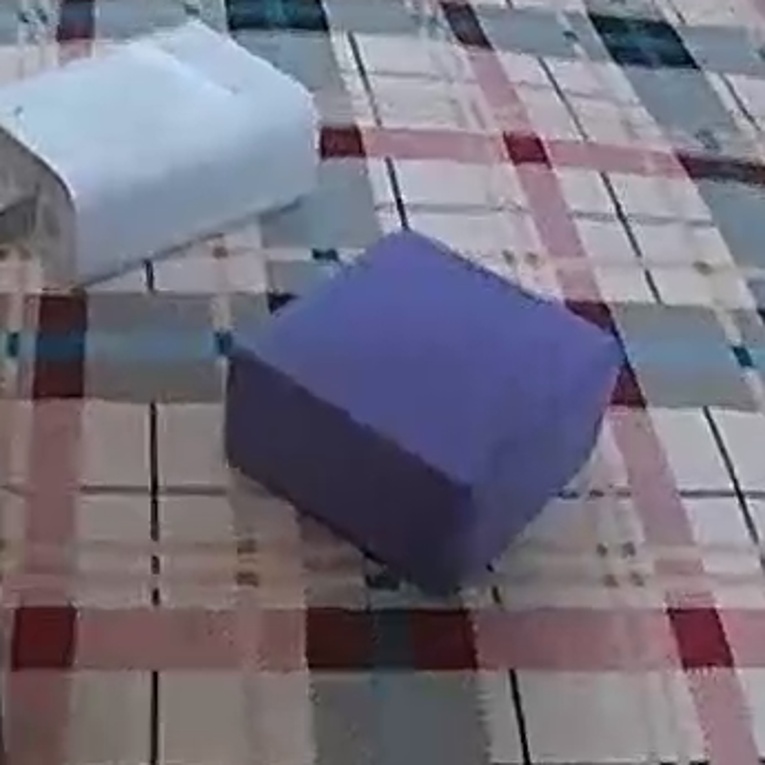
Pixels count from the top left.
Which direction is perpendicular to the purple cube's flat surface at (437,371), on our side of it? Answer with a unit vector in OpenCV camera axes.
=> [0.13, -0.75, -0.65]
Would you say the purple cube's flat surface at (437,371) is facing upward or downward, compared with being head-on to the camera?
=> Upward.
